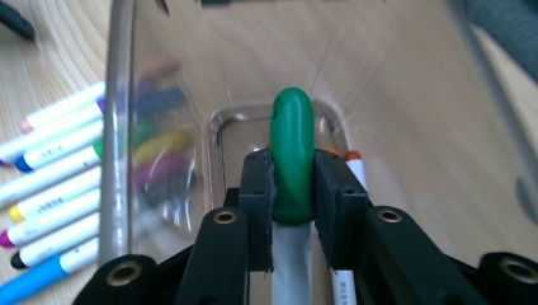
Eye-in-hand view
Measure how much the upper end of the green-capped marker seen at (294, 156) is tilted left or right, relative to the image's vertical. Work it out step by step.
Ends: upper (293, 88); lower (295, 224)
Result: 1 degree left.
